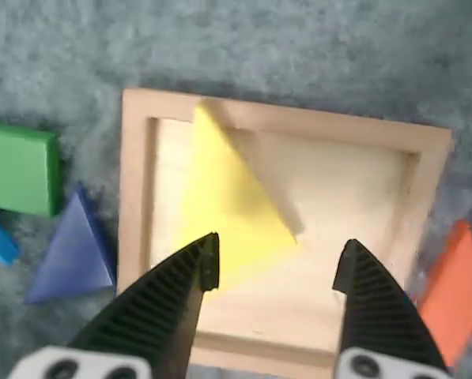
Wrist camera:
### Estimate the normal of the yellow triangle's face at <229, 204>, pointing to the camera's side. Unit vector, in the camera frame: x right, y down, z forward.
(-0.12, 0.33, -0.94)

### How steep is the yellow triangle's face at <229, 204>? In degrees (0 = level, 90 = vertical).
4°.

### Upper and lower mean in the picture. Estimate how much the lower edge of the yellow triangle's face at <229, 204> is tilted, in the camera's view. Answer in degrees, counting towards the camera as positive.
-22

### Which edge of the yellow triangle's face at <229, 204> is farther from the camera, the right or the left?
Left.

